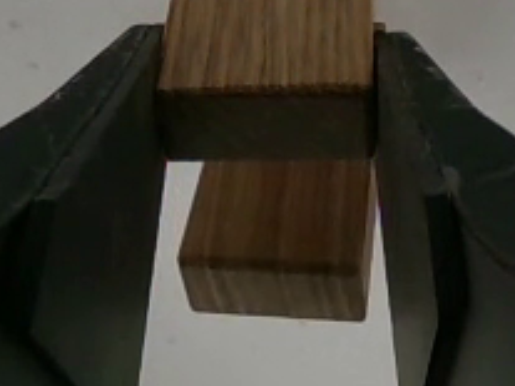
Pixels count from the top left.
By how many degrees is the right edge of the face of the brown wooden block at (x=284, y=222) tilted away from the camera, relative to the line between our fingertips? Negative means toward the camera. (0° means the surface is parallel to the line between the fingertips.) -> -4
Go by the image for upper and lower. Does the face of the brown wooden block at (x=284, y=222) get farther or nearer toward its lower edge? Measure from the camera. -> Nearer.
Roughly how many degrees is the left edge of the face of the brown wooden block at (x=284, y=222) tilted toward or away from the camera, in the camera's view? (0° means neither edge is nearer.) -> Away from the camera by 7°.
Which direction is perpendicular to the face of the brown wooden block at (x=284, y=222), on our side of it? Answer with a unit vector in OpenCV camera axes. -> [-0.12, -0.47, -0.87]
